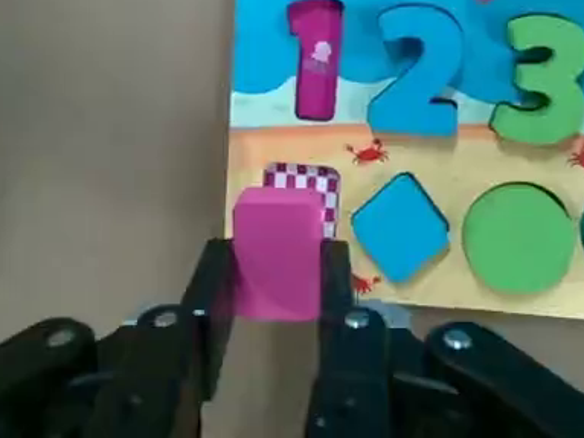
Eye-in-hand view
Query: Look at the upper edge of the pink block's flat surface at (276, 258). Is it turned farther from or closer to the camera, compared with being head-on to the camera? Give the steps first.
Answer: Normal (right, down, forward): x=0.00, y=0.32, z=-0.95
Result: Closer
